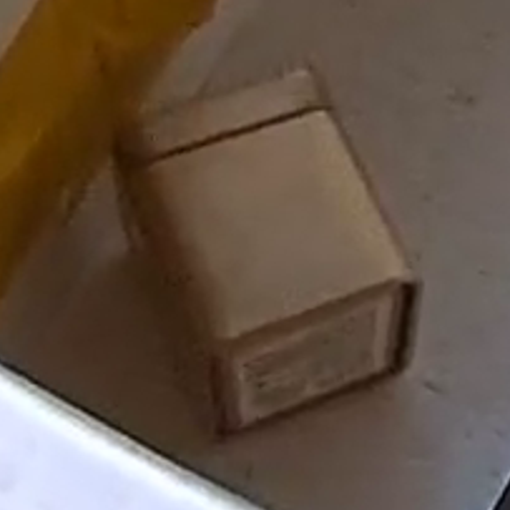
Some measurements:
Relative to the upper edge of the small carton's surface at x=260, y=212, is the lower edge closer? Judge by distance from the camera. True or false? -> True.
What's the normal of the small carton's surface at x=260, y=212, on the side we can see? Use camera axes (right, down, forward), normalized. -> (0.00, -0.45, -0.90)
